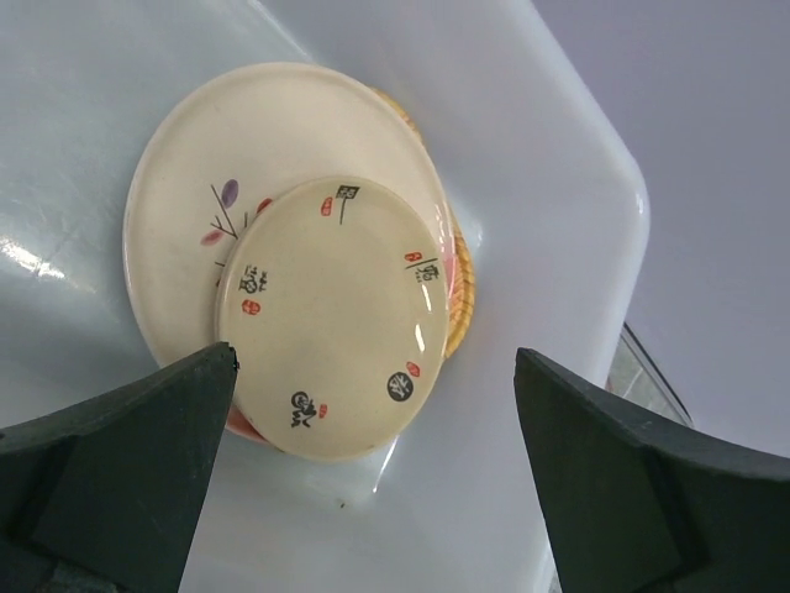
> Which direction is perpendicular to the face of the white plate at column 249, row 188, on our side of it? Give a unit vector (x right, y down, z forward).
x=0.64, y=0.00, z=-0.77
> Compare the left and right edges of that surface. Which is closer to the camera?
left
